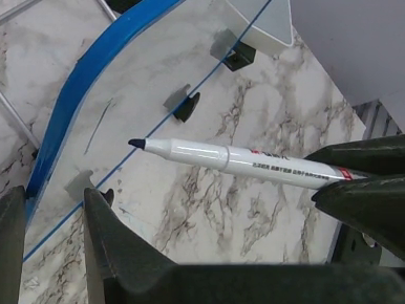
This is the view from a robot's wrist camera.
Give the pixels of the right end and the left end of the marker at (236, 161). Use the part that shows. (365, 185) and (128, 140)
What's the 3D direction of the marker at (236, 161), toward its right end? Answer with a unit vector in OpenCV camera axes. (0.89, 0.17, 0.42)
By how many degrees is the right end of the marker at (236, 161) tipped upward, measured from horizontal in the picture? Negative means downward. -11
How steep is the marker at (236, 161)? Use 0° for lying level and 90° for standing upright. 20°
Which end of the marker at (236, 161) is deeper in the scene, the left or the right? Right
